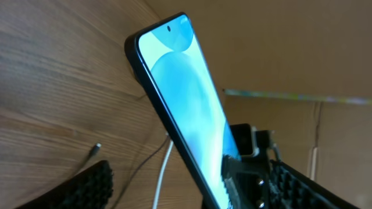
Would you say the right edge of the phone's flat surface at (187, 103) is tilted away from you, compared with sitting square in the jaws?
yes
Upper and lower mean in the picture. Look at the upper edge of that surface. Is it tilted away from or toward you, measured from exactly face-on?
away
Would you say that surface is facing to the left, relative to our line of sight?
no
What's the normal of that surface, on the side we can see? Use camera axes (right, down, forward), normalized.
[0.84, -0.14, -0.52]
